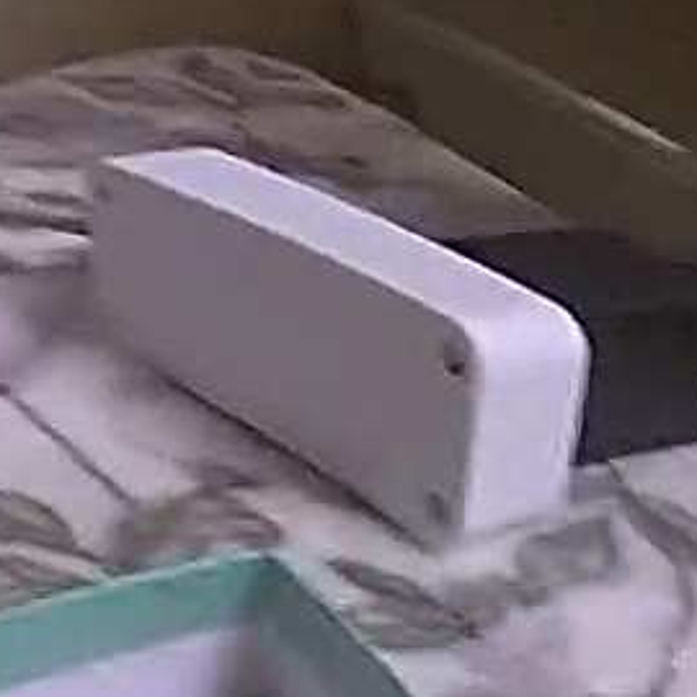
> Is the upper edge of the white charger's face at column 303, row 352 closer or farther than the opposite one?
Closer.
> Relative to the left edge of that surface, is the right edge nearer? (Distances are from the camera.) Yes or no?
Yes.
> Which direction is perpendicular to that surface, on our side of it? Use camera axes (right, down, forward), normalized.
(-0.74, 0.18, -0.65)
